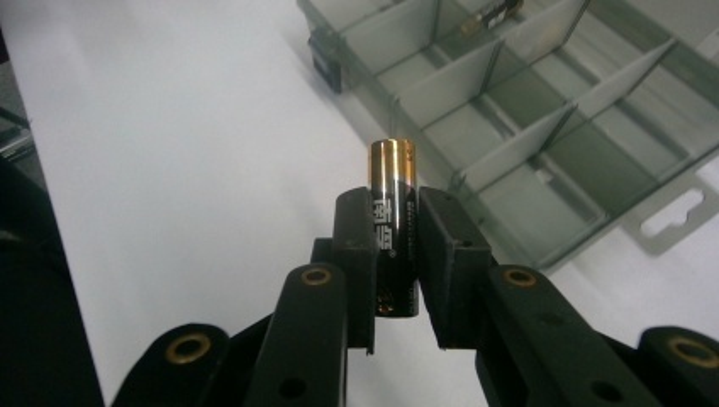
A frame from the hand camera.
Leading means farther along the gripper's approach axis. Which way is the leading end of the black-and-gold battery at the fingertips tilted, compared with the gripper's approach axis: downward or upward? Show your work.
Ends: upper (390, 139); lower (400, 316)
Axis, lower to upper (right, down, forward): x=-0.05, y=-0.99, z=0.09
Fingers: x=-0.01, y=-0.31, z=0.95
Result: Up
